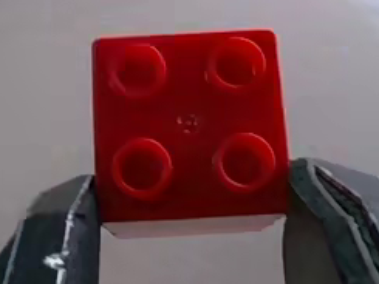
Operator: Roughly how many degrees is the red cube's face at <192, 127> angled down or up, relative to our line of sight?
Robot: up by 11 degrees
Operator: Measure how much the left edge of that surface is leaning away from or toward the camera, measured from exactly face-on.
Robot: toward by 4 degrees
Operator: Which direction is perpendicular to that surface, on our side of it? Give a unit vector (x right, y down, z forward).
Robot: (0.06, -0.17, -0.98)
